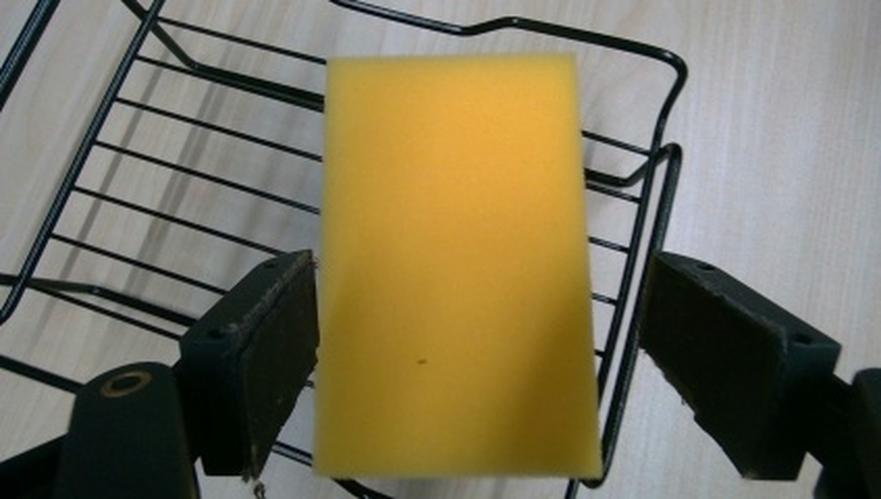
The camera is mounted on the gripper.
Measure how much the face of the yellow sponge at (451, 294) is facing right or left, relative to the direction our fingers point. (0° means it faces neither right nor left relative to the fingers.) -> left by 1°
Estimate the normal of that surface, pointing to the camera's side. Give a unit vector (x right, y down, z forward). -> [-0.01, -0.18, -0.98]
